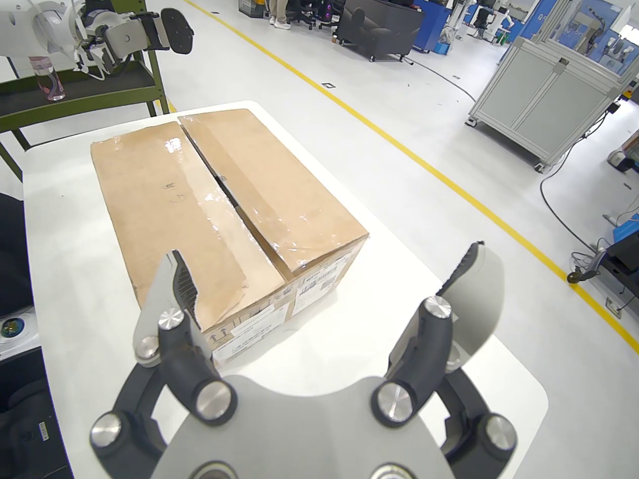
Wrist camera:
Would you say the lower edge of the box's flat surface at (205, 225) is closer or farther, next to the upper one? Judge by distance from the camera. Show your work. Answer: Normal (right, down, forward): [0.17, -0.56, -0.81]
Result: closer
